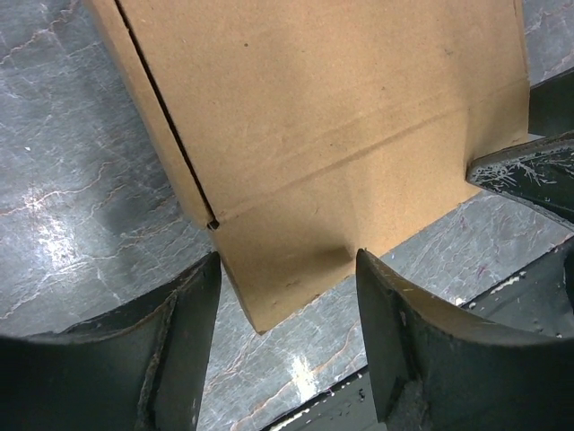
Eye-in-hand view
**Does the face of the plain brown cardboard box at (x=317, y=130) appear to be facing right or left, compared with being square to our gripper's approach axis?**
Right.

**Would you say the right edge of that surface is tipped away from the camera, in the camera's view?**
Yes.

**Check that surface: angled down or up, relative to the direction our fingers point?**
Up.

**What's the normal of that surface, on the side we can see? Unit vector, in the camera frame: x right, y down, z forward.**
[0.41, 0.16, -0.90]

